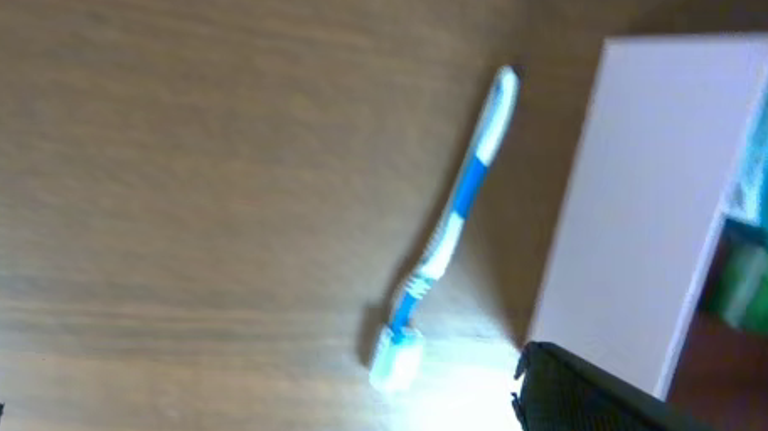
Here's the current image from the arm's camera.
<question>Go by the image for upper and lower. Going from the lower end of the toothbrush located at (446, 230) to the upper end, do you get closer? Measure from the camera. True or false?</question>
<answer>true</answer>
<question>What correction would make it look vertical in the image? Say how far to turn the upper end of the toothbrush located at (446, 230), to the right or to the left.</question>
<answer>turn it 25 degrees left</answer>
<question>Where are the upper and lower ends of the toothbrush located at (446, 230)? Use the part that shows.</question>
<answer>(519, 69) and (374, 387)</answer>
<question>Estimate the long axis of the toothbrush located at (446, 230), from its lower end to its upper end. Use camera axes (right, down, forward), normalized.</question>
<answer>x=0.39, y=-0.91, z=-0.17</answer>
